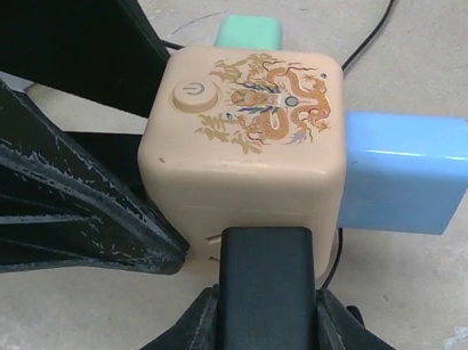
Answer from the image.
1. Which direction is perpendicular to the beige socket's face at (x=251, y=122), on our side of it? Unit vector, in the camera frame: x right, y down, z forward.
(-0.05, -0.62, -0.78)
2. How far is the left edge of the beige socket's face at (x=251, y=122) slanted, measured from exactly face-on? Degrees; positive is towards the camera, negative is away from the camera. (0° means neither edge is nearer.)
-1
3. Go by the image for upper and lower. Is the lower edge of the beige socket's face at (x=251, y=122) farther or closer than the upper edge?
Closer.
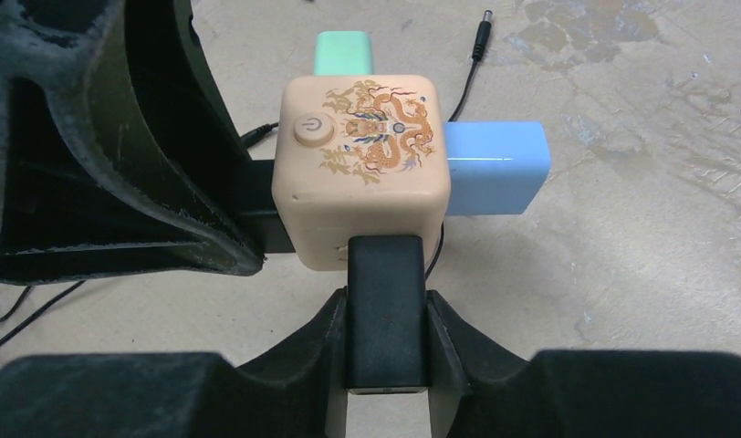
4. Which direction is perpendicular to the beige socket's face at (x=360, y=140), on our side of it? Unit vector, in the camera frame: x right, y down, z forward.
(-0.03, -0.45, -0.89)
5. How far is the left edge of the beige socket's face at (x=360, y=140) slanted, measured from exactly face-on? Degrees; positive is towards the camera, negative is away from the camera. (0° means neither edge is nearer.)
-4
